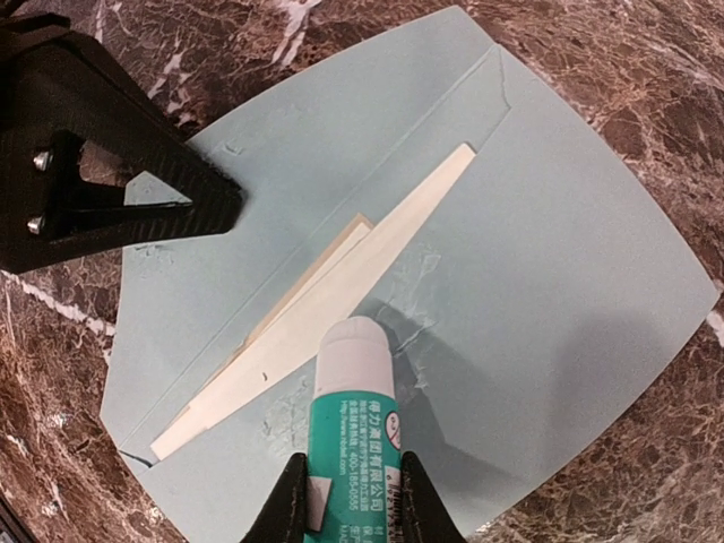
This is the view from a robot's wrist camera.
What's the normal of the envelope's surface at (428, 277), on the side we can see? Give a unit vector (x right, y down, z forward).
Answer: x=-0.21, y=-0.02, z=-0.98
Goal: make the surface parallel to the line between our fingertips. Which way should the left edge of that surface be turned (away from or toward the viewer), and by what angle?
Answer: Turn it 13 deg toward the viewer.
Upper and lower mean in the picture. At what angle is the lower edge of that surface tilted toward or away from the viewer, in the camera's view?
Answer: 0 deg.
